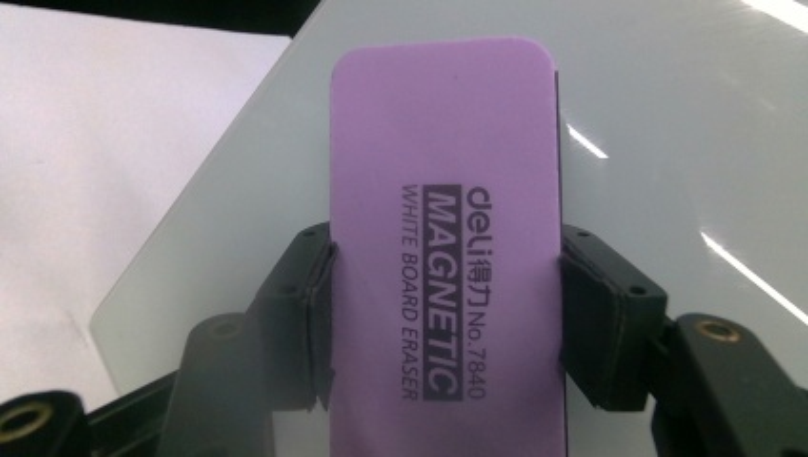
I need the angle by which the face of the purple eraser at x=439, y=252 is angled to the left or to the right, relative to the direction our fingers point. 7 degrees to the left
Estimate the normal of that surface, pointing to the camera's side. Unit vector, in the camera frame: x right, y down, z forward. (-0.11, -0.03, -0.99)
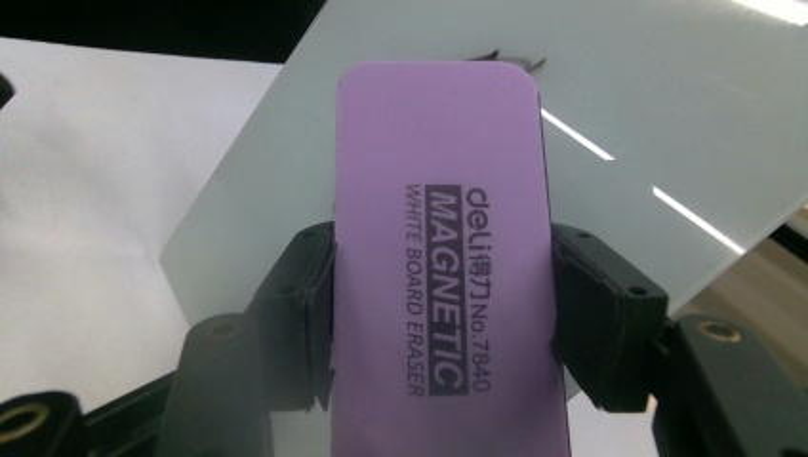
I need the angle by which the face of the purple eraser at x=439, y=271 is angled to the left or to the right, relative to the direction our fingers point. 1 degree to the left
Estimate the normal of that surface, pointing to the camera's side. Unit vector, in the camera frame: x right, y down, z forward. (0.00, -0.15, -0.99)
